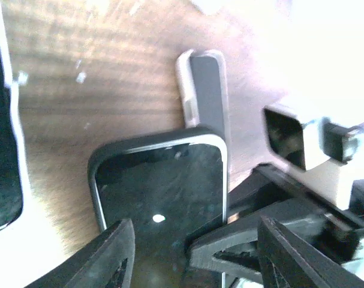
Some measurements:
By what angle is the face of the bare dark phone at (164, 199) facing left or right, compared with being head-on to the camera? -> 20° right
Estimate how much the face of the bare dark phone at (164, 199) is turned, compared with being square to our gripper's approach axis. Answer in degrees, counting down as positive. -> -2
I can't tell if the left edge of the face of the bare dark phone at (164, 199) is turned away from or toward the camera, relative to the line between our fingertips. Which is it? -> toward the camera
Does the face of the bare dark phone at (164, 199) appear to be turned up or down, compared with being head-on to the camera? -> down
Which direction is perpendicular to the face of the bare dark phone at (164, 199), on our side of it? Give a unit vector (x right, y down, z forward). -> [0.34, 0.35, -0.87]
